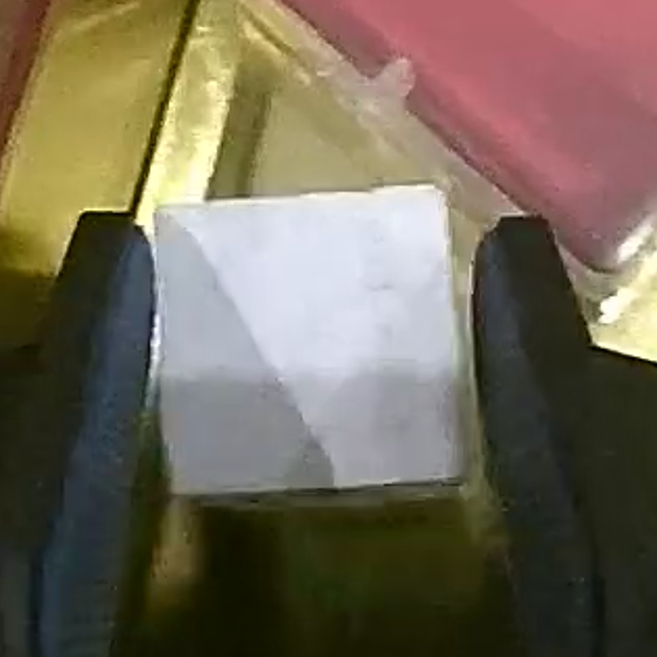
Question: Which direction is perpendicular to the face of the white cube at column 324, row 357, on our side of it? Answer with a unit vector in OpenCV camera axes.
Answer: (-0.05, -0.09, -0.99)

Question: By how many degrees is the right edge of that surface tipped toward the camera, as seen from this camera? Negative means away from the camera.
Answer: 3

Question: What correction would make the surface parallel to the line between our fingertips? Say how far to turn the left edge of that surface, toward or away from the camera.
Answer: turn it 5° toward the camera

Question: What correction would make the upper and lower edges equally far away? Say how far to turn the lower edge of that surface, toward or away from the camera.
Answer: turn it 4° away from the camera

